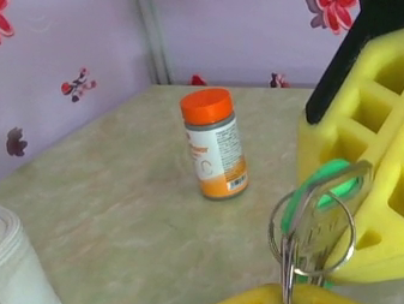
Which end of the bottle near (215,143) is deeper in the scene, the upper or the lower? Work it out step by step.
Ends: lower (226,198); upper (203,89)
Axis, upper to lower (right, down, forward): (0.20, 0.89, 0.41)
Result: lower
